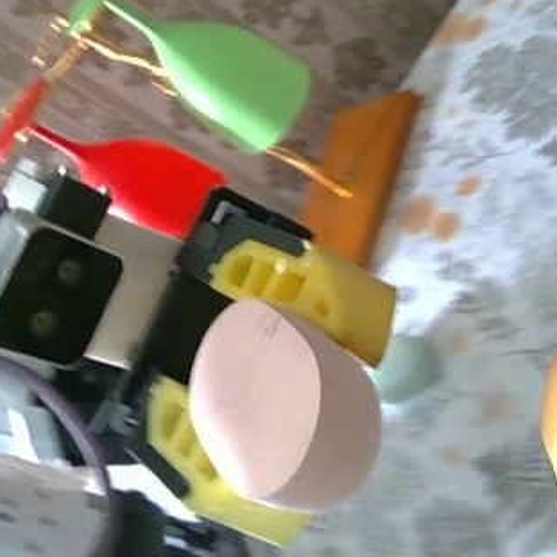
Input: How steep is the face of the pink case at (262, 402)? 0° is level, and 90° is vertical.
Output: 6 degrees
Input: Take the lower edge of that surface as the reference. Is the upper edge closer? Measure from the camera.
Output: no
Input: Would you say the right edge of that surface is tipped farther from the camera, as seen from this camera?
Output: no
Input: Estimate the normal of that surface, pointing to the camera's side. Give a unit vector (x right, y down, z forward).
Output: x=-0.73, y=-0.36, z=-0.58
